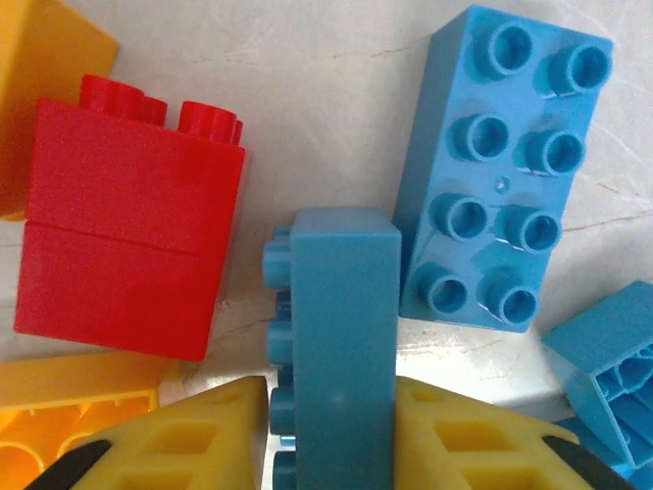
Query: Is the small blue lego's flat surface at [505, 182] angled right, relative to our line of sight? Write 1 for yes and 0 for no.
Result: 1
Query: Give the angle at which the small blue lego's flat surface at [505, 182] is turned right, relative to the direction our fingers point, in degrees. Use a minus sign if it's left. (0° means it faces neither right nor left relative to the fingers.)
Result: 6
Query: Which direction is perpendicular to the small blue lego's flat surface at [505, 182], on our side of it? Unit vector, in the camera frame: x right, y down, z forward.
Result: x=0.12, y=0.20, z=-0.97
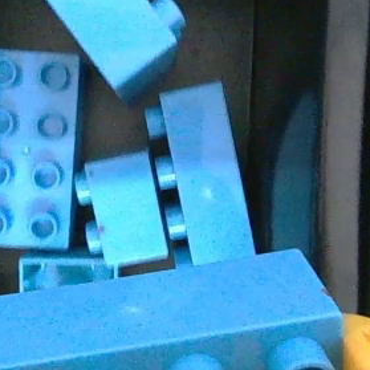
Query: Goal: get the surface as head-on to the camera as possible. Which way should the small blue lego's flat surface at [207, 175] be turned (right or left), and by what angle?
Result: turn it 5 deg left
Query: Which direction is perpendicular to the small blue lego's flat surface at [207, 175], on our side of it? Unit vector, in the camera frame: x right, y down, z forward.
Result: x=0.04, y=0.06, z=-1.00
